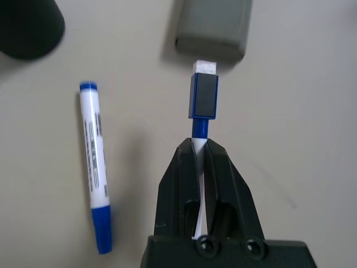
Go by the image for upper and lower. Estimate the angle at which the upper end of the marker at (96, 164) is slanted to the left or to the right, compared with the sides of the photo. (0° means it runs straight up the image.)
left by 5°
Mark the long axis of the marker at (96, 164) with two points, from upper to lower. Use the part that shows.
(89, 81) and (104, 253)
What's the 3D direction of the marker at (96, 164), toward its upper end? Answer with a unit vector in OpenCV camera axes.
(-0.13, -0.98, 0.12)
